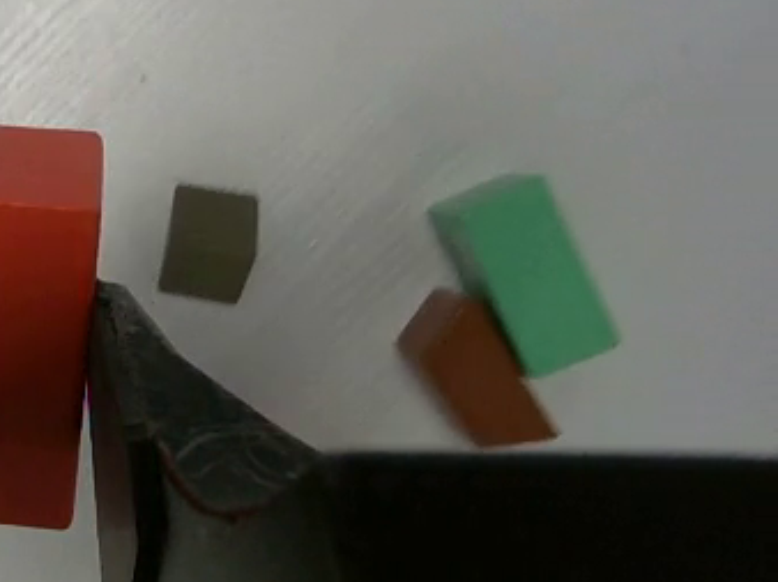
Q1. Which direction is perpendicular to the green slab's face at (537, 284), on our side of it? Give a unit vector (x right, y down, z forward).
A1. [0.29, 0.11, -0.95]

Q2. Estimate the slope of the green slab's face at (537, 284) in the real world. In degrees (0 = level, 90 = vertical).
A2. 1 degree

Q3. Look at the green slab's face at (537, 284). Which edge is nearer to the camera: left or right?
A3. left

